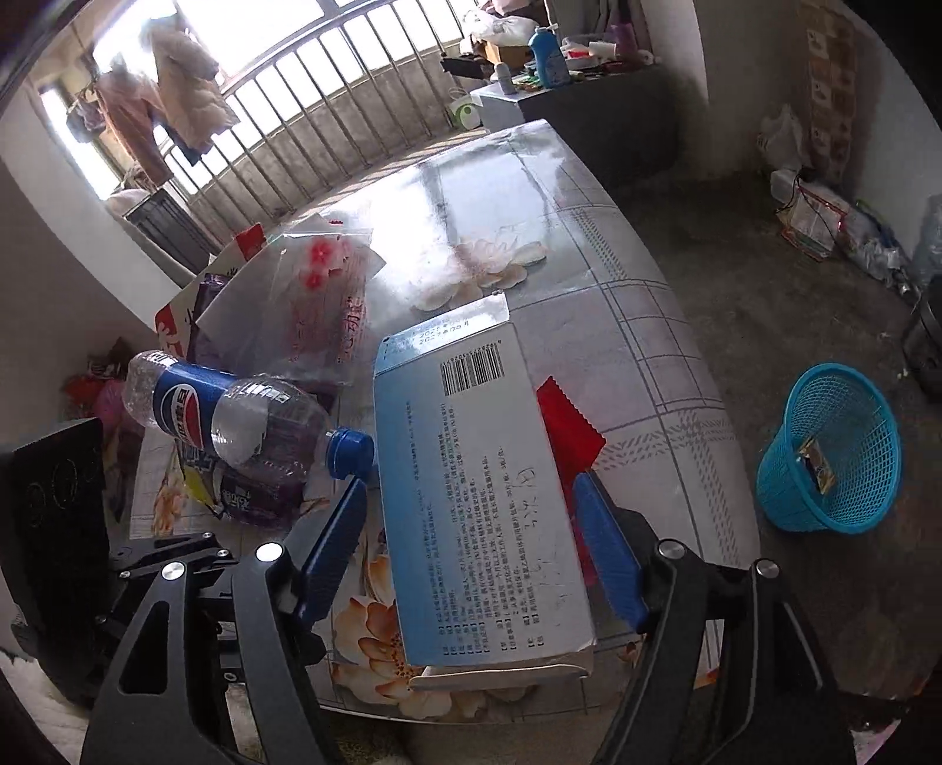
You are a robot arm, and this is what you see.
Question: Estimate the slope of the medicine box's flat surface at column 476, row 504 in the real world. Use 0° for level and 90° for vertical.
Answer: 7°

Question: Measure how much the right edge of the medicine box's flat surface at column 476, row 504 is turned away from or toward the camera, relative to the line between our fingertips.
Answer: toward by 23°

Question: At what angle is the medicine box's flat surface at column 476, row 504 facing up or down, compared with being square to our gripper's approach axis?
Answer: up by 40°

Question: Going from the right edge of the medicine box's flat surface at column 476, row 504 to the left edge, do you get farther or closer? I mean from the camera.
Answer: farther

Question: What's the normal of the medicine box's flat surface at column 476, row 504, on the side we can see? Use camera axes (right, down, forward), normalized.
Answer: (-0.37, -0.40, -0.84)

